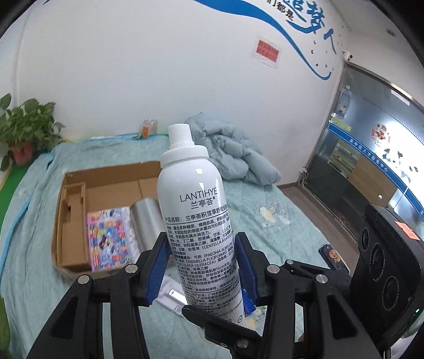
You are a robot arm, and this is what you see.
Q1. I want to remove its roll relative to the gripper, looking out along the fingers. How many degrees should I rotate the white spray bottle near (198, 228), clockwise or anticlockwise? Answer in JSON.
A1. {"turn": "clockwise", "degrees": 12}

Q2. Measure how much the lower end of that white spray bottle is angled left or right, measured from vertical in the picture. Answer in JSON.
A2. {"direction": "right", "degrees": 12}

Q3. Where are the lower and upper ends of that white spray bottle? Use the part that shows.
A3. (222, 330) and (178, 123)

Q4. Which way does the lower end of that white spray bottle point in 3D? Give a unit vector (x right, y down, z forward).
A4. (0.20, 0.98, -0.04)

